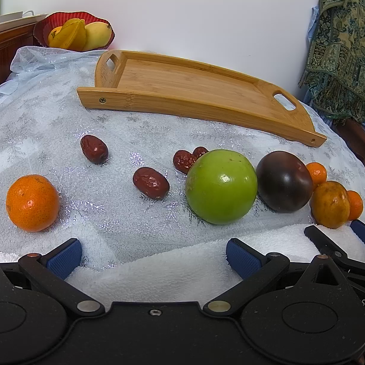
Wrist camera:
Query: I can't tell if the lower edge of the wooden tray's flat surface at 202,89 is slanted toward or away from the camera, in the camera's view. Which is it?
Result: toward
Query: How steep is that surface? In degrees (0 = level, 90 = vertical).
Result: 5 deg
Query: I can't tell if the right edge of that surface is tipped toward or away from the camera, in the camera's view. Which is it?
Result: away
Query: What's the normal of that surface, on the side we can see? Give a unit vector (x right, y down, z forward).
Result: [0.24, -0.72, -0.65]
